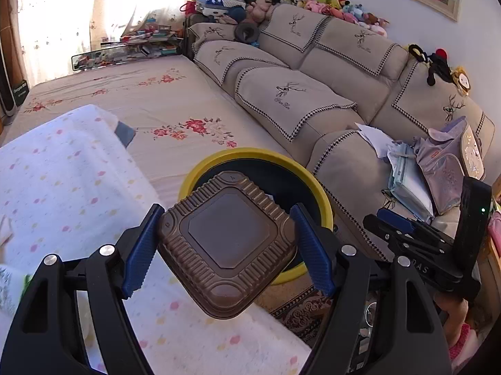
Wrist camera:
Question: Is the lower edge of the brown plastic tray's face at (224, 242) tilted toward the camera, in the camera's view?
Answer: yep

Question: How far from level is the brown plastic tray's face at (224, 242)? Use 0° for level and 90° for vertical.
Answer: 5°

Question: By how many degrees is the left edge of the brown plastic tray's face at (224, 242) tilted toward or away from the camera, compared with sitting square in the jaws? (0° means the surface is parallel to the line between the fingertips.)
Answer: 2° toward

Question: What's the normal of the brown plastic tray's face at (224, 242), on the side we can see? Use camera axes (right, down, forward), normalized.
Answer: x=0.15, y=-0.55, z=-0.82

